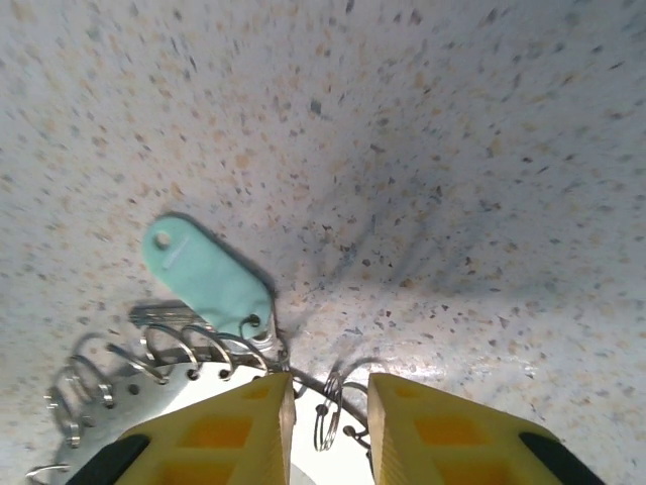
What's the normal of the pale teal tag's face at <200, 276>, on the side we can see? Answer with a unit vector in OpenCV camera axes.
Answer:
(-0.21, 0.11, -0.97)
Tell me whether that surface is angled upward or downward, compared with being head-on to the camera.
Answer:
Down
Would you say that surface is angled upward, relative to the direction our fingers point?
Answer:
Yes
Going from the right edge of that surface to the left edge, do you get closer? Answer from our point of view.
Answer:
No
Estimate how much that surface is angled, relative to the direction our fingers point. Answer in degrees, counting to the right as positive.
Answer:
-12
